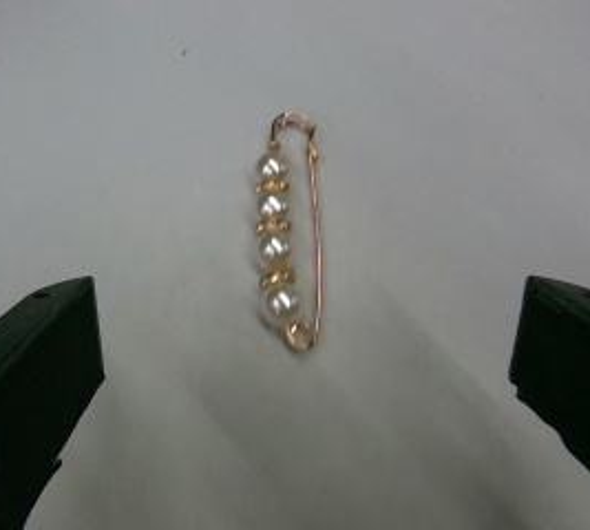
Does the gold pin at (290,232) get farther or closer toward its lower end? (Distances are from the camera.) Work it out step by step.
Ends: lower (294,350); upper (286,111)
Axis, upper to lower (right, down, forward): (0.03, 0.91, -0.41)
Result: closer
